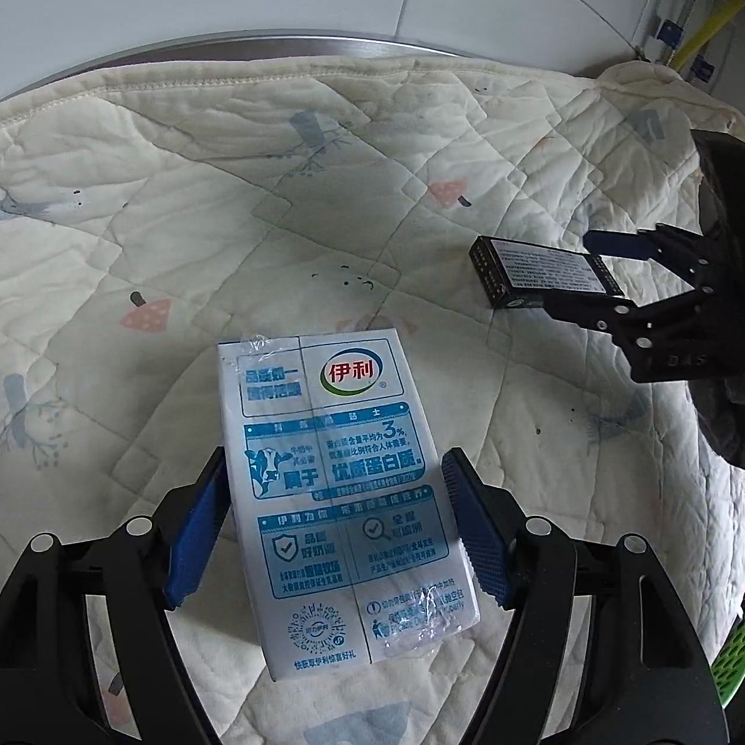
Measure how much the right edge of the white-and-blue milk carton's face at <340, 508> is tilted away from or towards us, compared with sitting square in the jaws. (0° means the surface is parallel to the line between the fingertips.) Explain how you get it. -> Normal (right, down, forward): x=0.24, y=-0.46, z=-0.86
Line between the fingertips: x=0.99, y=0.00, z=0.10
Result: 8° away
